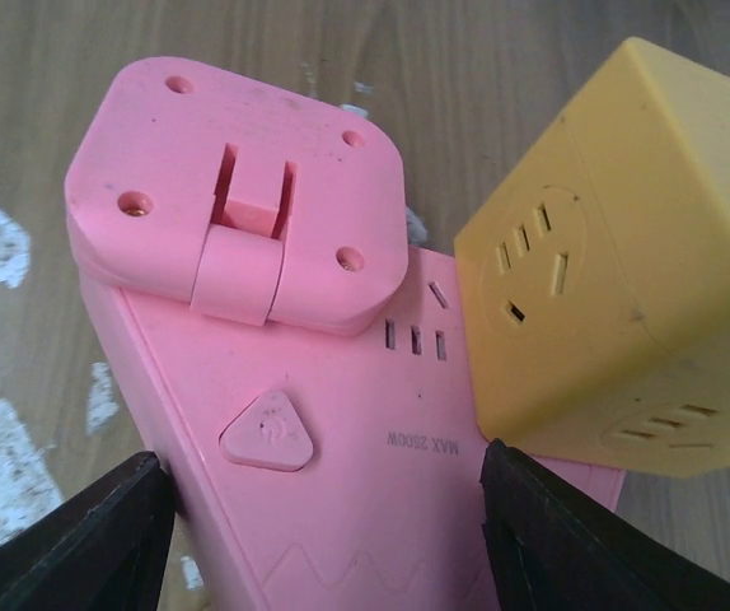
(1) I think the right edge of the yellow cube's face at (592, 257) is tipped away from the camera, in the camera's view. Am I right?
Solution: no
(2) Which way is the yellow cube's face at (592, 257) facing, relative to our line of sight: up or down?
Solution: up
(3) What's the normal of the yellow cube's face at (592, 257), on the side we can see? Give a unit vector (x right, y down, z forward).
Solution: [-0.93, -0.19, -0.33]
